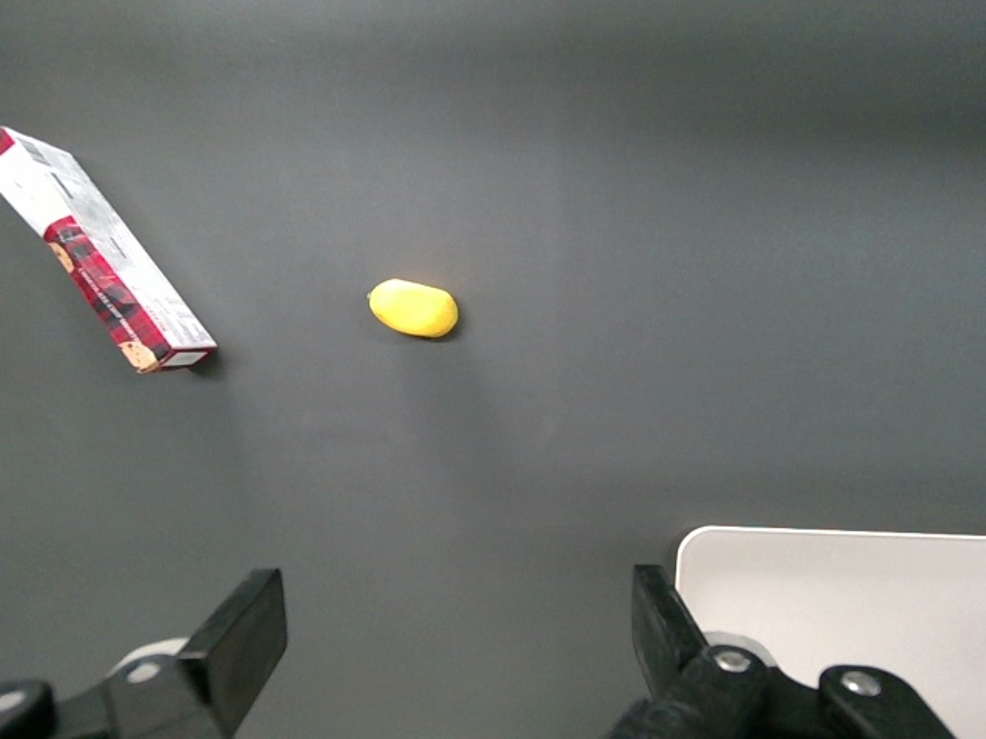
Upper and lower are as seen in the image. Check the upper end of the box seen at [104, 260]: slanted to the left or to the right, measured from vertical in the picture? to the left
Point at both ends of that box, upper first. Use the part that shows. [6, 126] and [182, 370]
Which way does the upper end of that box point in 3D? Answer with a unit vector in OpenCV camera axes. x=-0.58, y=-0.81, z=0.02
